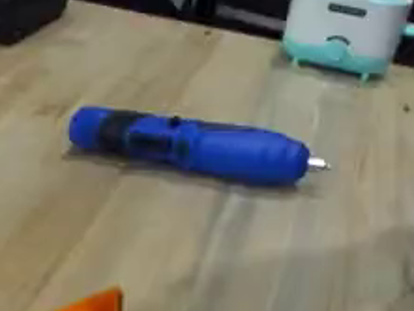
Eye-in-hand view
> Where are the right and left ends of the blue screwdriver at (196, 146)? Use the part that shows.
(326, 170) and (70, 123)
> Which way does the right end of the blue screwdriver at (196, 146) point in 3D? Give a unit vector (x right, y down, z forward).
(0.98, 0.19, -0.07)
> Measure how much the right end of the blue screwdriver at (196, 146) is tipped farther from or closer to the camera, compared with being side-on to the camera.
5 deg closer.
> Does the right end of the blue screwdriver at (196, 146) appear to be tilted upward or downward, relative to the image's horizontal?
Down.
